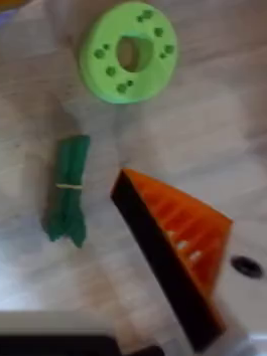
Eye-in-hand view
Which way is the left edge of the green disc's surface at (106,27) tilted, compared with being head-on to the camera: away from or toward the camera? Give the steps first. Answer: Normal (right, down, forward): x=0.60, y=-0.04, z=-0.80
Result: Toward.
